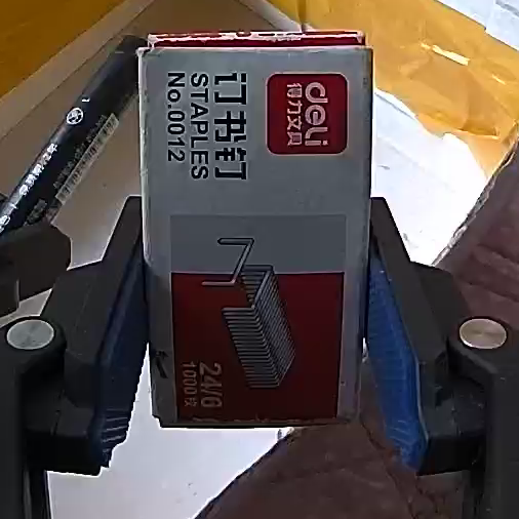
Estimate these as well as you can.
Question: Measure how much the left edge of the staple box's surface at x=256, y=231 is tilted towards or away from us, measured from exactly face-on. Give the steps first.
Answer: Normal (right, down, forward): x=-0.03, y=0.29, z=-0.96
Result: 2 degrees away from us

